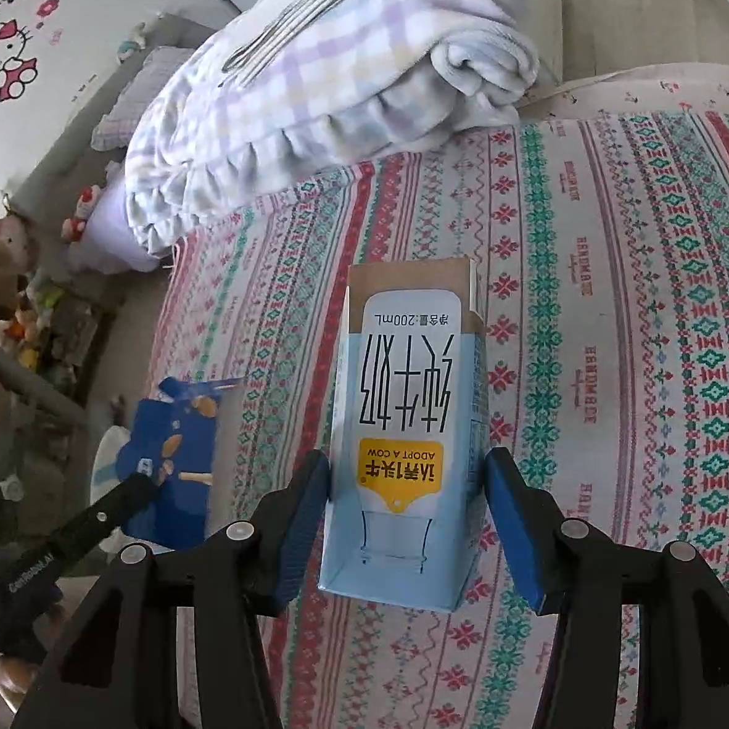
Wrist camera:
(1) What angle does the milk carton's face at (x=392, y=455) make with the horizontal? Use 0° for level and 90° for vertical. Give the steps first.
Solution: Normal (right, down, forward): [-0.34, -0.27, -0.90]
Up: [-0.54, -0.32, -0.78]
Result: 14°
